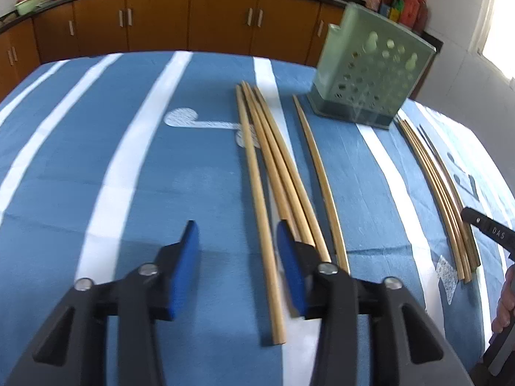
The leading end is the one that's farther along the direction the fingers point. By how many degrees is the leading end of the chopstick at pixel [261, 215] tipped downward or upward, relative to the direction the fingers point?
Up by 35 degrees.

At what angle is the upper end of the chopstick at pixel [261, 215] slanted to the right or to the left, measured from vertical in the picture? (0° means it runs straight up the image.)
Left by 10 degrees.

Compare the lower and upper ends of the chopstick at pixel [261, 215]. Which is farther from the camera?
Upper.

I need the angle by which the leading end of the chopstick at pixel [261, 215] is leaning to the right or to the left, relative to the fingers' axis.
Left by 6 degrees.

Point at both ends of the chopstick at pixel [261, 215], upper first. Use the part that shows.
[237, 85] and [281, 343]

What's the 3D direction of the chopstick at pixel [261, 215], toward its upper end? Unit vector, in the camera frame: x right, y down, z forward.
(-0.14, -0.82, 0.56)

